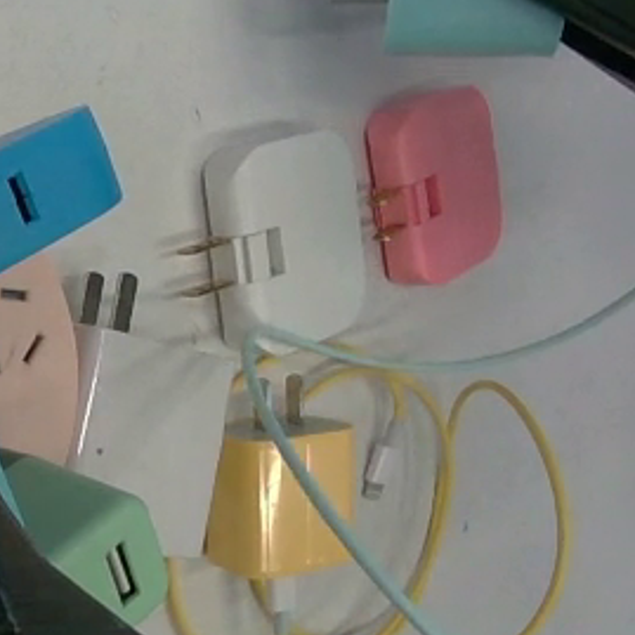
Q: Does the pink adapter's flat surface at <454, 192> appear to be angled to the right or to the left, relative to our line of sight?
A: To the right
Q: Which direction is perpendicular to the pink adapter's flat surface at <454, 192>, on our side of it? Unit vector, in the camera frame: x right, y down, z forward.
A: (0.78, 0.07, -0.62)
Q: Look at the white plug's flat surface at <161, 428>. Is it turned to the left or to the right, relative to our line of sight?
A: To the right
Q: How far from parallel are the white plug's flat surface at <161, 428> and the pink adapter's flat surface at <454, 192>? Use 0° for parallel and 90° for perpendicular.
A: 4°
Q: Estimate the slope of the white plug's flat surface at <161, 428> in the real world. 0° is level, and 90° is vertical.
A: 1°
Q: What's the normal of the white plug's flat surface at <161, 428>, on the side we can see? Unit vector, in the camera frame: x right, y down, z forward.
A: (0.82, 0.05, -0.57)
